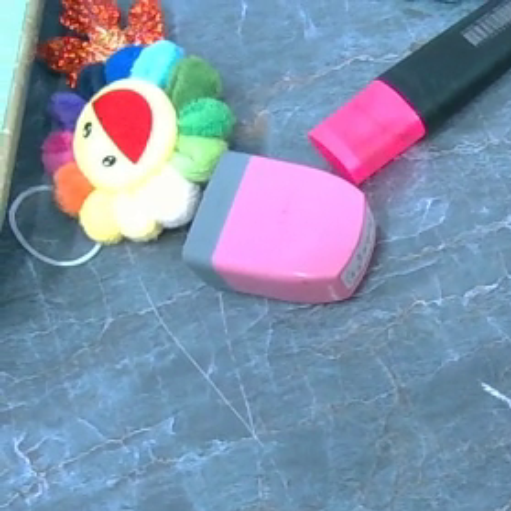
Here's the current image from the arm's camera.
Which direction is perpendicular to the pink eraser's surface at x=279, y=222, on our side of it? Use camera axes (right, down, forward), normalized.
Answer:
x=-0.32, y=-0.43, z=-0.85
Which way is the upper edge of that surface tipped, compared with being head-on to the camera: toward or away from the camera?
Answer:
away from the camera
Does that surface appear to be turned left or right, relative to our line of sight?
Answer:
left
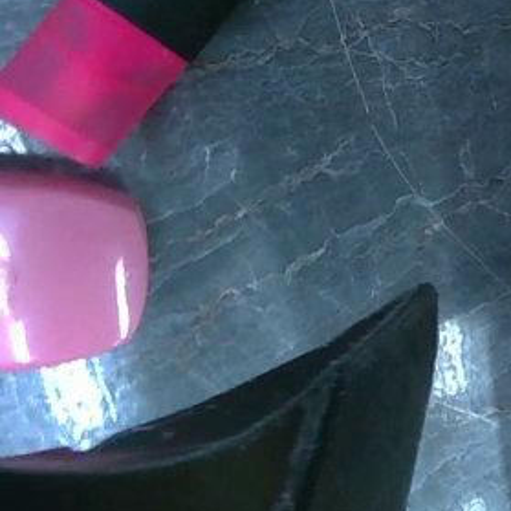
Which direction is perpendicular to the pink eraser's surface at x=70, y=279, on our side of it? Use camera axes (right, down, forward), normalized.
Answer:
x=0.22, y=0.34, z=-0.91
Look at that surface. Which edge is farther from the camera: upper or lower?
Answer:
the lower edge
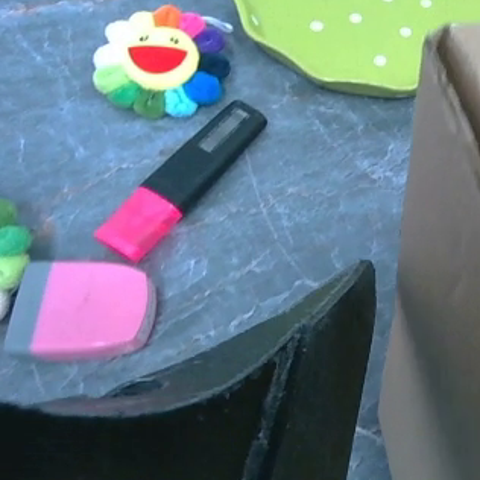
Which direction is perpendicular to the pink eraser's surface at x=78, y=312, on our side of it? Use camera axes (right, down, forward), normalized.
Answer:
x=-0.09, y=-0.35, z=-0.93
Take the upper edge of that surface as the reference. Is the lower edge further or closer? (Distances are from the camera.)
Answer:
closer
